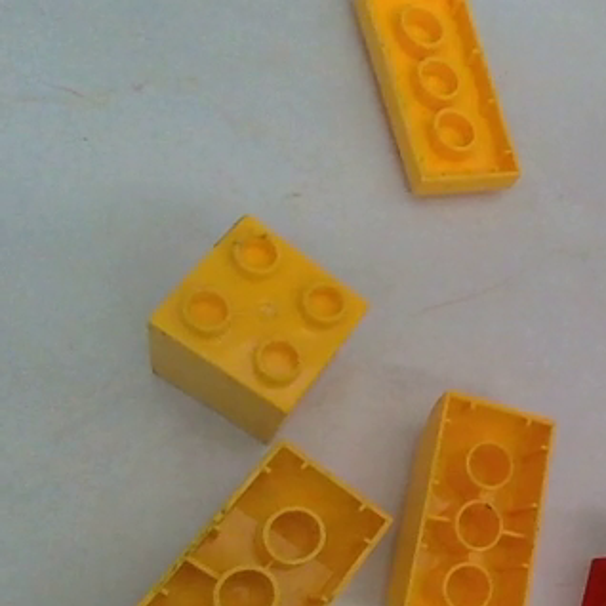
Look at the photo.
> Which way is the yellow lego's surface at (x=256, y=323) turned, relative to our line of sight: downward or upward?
upward
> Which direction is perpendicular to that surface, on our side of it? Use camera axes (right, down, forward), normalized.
x=0.14, y=-0.31, z=-0.94
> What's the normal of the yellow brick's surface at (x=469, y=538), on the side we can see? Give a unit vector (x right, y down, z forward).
x=0.12, y=-0.35, z=-0.93
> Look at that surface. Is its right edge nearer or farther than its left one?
farther
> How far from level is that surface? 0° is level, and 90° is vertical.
2 degrees
